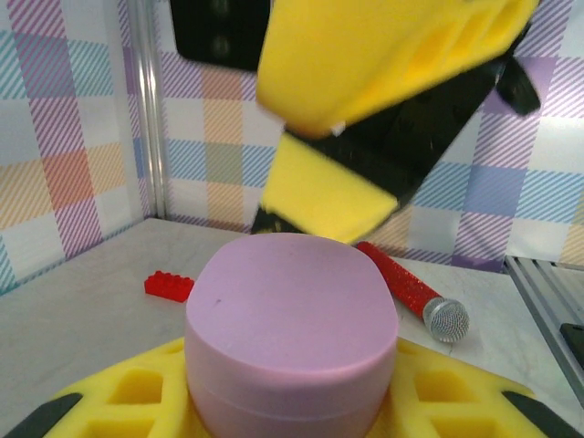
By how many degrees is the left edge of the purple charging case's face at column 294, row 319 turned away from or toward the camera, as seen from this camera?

6 degrees toward the camera

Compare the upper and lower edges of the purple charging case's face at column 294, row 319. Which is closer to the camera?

the lower edge

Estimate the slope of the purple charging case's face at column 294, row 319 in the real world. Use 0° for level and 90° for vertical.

4 degrees

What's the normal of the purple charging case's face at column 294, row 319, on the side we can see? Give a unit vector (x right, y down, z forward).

[0.06, -0.91, -0.41]

